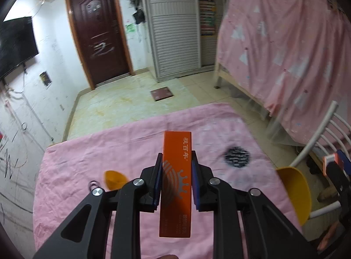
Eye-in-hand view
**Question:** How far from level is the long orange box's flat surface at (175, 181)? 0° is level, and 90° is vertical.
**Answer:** 13°

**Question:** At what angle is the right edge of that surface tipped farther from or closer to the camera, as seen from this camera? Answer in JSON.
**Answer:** {"direction": "none", "degrees": 0}

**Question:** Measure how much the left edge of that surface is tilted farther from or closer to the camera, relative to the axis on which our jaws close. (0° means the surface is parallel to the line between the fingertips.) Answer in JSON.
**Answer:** {"direction": "farther", "degrees": 1}

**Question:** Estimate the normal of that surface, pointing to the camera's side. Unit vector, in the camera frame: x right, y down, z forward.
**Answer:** (-0.01, -0.49, -0.87)

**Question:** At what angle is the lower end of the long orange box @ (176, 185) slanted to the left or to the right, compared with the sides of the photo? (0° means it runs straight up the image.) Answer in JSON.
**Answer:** {"direction": "left", "degrees": 3}

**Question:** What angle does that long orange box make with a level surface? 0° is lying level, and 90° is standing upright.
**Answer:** 12°

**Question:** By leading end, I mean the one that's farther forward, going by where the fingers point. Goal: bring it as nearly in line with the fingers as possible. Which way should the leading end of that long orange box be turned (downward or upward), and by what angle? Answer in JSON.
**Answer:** {"turn": "down", "degrees": 43}

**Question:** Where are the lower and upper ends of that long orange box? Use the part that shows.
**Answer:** (173, 237) and (178, 131)

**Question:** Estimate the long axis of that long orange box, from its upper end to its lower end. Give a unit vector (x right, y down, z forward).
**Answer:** (-0.04, 0.87, -0.48)

